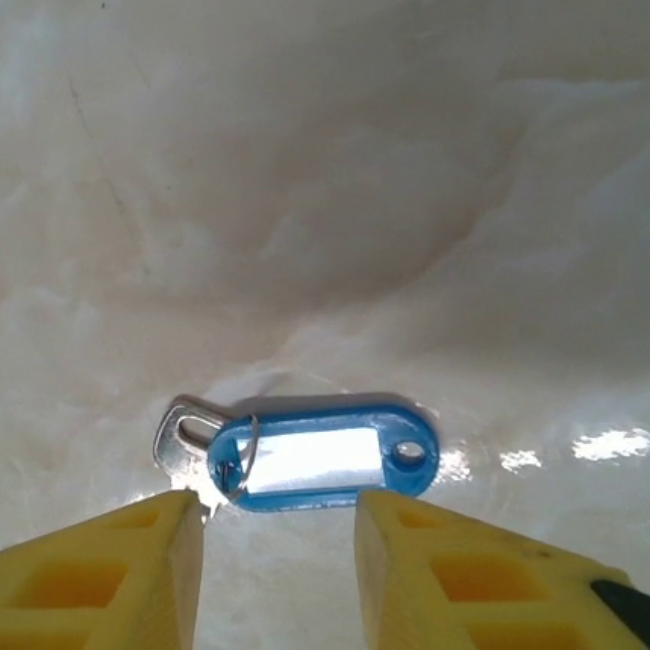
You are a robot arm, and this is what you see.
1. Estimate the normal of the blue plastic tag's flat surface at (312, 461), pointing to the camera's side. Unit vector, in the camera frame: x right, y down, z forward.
[-0.14, 0.31, -0.94]
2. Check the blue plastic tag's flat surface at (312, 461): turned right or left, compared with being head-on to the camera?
left
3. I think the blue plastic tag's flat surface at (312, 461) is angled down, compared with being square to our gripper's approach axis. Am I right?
nope
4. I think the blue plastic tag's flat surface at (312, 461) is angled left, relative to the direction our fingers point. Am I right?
yep
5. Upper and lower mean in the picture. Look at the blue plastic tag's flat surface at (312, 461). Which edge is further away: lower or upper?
lower
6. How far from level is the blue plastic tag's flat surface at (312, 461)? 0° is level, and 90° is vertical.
2 deg
